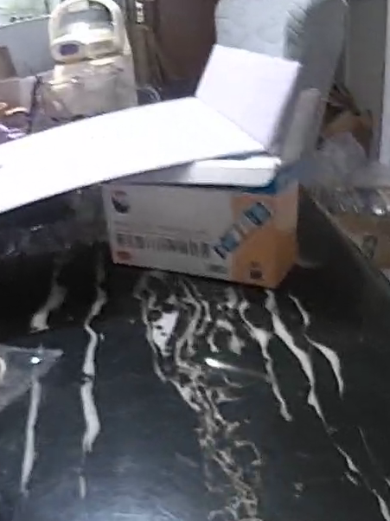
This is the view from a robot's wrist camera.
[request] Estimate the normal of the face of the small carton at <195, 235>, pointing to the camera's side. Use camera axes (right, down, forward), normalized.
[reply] [-0.44, 0.42, -0.79]
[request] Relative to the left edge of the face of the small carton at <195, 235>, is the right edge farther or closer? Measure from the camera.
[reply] closer
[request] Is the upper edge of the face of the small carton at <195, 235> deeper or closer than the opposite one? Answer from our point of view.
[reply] closer
